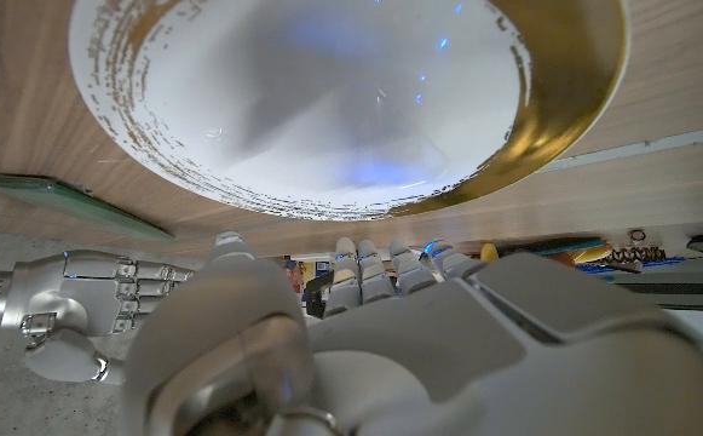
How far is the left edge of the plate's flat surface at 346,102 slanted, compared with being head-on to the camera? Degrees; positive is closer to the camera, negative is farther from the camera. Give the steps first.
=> Normal (right, down, forward): x=-0.01, y=0.96, z=-0.27
Result: 0
